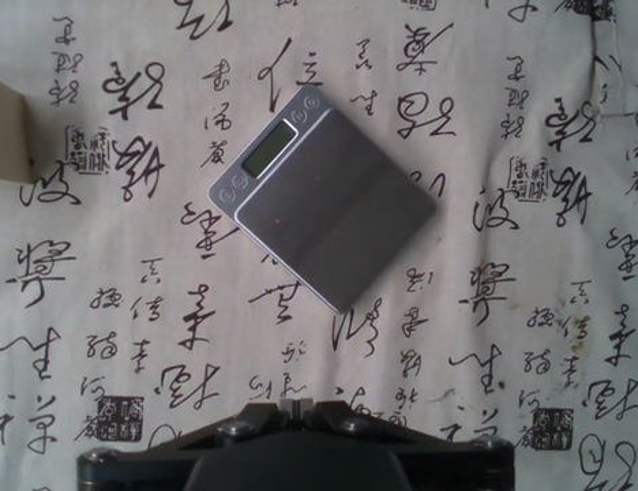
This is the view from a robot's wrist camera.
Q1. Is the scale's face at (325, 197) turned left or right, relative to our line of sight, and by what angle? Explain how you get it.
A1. Normal (right, down, forward): x=0.13, y=0.06, z=-0.99
Result: Right by 8 degrees.

